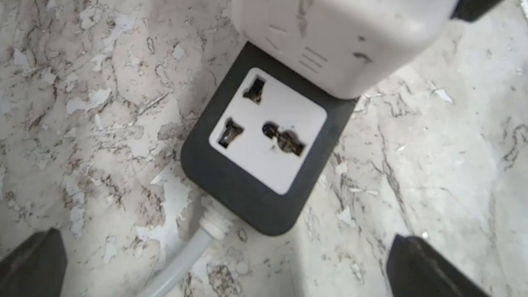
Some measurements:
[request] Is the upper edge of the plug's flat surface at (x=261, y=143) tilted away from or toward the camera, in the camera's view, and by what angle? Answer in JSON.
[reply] {"direction": "away", "degrees": 5}
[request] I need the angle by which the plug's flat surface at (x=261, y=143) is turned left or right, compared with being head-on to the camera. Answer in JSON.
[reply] {"direction": "right", "degrees": 2}
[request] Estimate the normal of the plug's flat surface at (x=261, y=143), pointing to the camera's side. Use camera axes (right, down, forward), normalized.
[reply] (0.04, -0.07, -1.00)
